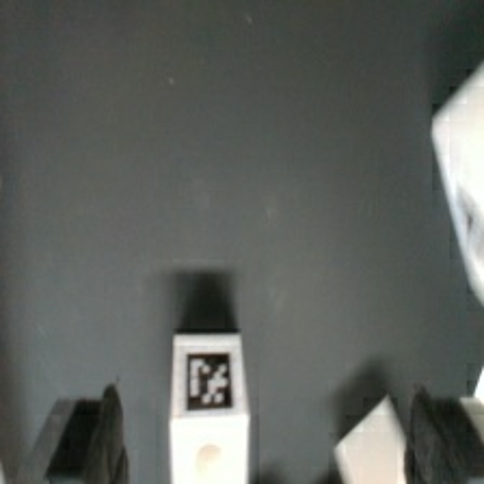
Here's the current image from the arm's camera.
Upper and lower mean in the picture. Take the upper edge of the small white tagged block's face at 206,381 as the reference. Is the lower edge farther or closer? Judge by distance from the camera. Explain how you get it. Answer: Normal (right, down, forward): [0.08, -0.86, -0.51]
Result: closer
